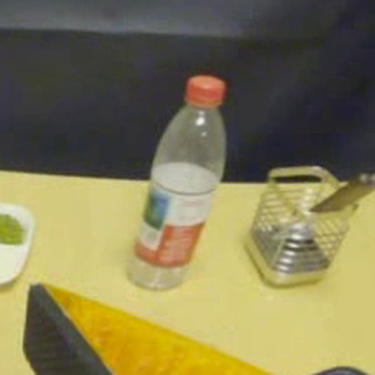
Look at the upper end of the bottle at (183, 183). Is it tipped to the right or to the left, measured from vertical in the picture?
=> Right
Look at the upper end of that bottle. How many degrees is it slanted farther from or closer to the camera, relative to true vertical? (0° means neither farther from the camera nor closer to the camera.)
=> 6° farther
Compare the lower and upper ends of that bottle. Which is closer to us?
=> Upper
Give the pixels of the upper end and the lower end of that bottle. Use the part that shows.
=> (207, 76) and (150, 288)
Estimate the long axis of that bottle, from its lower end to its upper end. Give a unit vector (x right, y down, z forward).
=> x=0.20, y=-0.91, z=-0.36
